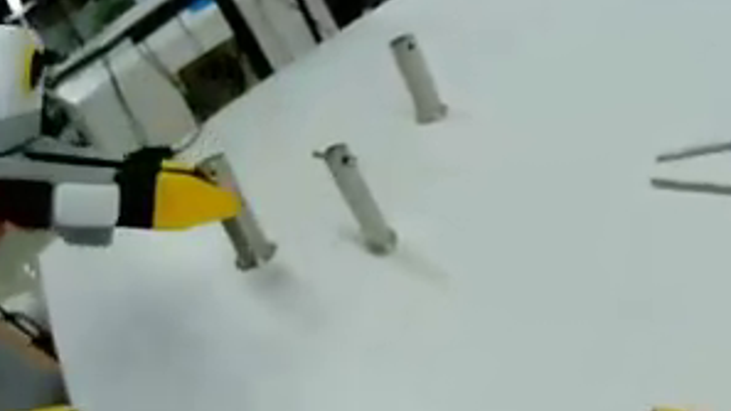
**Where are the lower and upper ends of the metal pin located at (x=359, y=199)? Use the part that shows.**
(x=387, y=253) and (x=332, y=145)

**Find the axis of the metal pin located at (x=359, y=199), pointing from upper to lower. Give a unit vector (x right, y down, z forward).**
(0.39, 0.76, 0.52)

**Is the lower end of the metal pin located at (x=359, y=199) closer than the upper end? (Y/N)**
N

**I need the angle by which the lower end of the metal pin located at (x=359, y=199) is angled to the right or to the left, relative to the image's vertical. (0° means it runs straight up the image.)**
27° right

